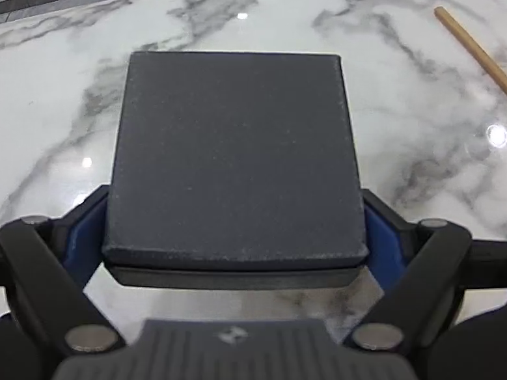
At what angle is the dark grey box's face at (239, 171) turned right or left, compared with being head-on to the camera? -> 2° right
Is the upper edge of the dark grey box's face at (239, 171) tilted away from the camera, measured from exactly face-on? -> yes
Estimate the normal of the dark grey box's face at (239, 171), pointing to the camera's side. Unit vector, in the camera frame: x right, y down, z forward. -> [0.05, -0.41, -0.91]
